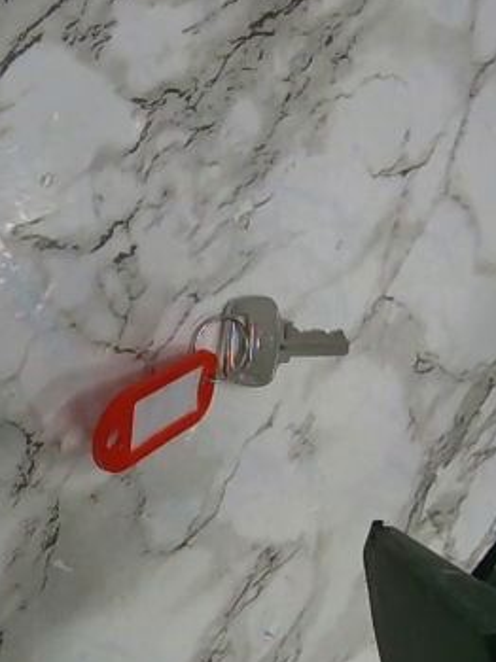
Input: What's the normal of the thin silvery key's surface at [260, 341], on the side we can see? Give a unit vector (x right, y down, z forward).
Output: (0.70, 0.10, -0.71)
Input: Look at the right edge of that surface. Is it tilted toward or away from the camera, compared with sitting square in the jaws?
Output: away
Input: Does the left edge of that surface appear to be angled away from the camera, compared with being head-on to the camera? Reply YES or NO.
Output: NO
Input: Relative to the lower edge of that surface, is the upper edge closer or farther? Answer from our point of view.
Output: closer
